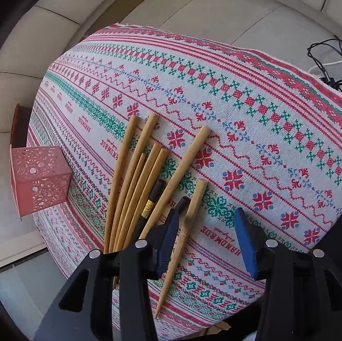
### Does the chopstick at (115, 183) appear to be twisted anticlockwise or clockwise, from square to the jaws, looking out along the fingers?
clockwise

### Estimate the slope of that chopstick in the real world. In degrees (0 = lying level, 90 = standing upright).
2 degrees

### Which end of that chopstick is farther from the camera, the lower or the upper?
the lower end

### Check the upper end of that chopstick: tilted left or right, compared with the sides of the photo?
right

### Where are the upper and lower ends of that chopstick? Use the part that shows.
(135, 115) and (107, 253)

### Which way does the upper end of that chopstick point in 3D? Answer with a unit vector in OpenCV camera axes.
(0.33, -0.92, -0.23)

